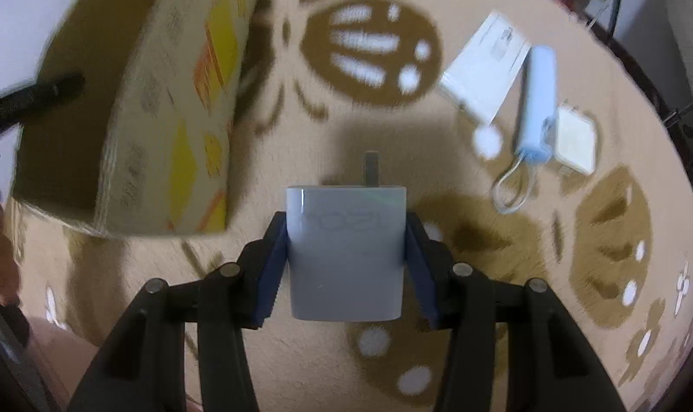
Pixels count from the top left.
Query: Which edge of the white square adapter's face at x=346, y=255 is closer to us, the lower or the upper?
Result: Upper.
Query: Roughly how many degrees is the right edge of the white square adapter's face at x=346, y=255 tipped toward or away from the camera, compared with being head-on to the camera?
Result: 0°.
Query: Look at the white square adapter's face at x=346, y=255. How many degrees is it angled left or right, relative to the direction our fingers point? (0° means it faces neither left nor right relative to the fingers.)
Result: 1° left.
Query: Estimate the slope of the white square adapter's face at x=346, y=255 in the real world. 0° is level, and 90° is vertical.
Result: 10°.
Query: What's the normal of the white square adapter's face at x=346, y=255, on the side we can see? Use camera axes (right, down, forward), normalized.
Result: (-0.01, 0.10, -1.00)
